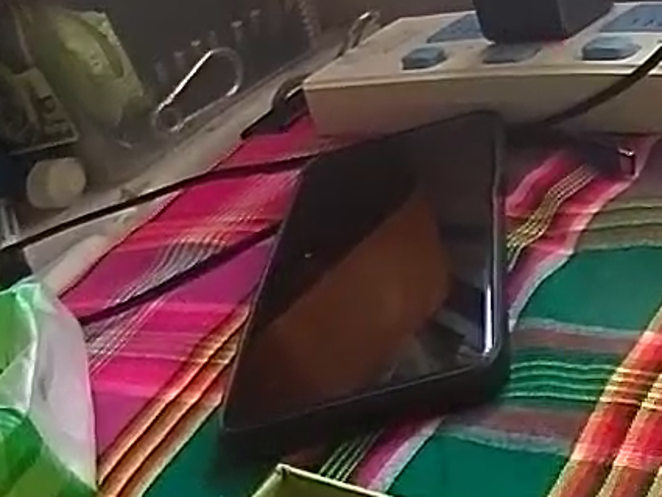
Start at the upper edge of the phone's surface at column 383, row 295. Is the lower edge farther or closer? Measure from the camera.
closer

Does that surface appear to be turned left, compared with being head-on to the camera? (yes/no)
yes

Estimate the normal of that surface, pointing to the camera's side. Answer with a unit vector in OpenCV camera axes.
[-0.37, -0.82, -0.44]

